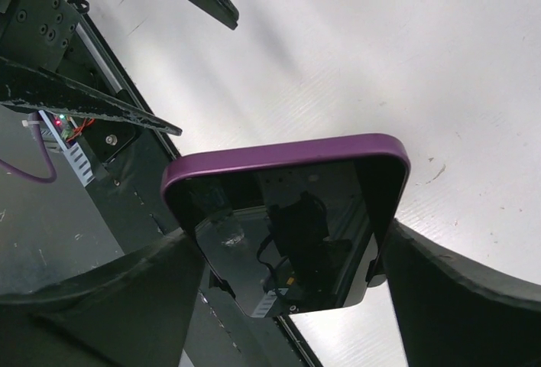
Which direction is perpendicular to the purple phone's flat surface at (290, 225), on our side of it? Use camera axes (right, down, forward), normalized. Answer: [0.01, 0.75, -0.66]
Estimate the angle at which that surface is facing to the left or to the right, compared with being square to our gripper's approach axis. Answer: right by 4 deg
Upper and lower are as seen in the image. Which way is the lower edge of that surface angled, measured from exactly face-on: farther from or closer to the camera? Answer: farther
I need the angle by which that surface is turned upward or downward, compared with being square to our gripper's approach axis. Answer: up by 1 deg
